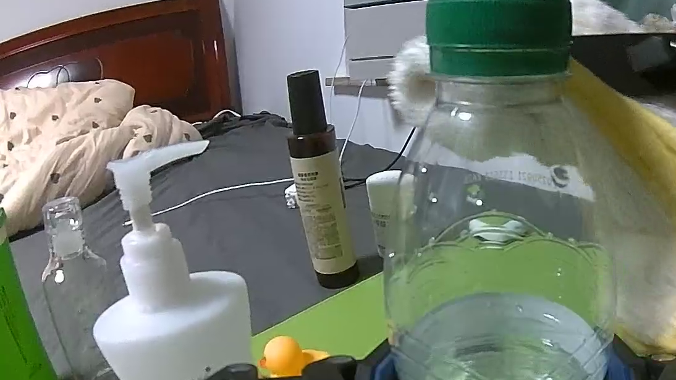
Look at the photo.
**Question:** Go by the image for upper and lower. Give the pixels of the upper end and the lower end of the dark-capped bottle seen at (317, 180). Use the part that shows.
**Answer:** (301, 71) and (340, 289)

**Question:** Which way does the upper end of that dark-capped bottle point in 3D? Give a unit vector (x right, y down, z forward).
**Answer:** (-0.17, -0.94, -0.28)

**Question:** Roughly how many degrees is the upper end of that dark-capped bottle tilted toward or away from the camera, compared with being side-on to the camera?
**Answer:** 16° toward.

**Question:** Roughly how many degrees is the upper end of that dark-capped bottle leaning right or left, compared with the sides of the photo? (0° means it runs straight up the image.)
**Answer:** 10° left.

